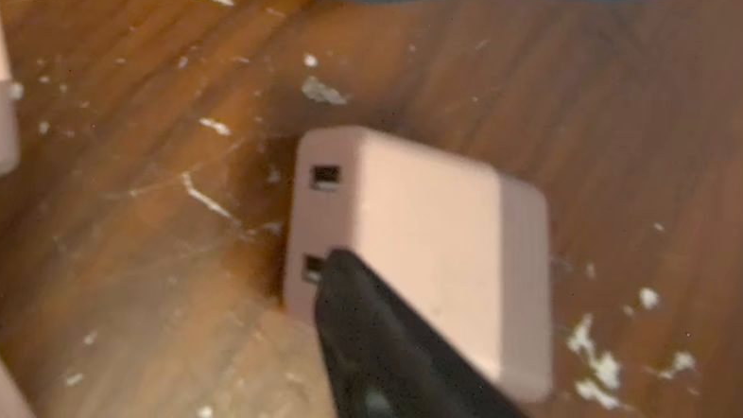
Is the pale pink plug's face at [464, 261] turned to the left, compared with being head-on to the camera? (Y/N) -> N
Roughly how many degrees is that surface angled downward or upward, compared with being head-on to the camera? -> down by 6°
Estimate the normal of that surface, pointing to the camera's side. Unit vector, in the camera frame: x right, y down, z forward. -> (0.58, 0.05, -0.81)
